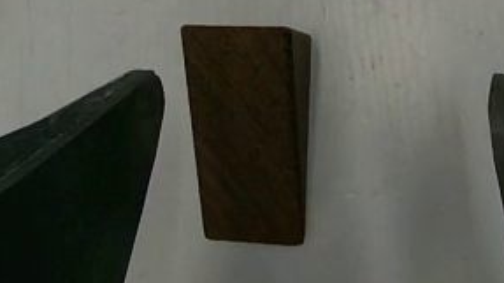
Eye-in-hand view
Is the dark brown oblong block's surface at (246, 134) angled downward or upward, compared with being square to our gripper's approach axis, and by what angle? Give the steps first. Normal (right, down, forward): x=-0.27, y=0.45, z=-0.85
Fingers: x=0.08, y=-0.88, z=0.48
Result: Upward by 34°
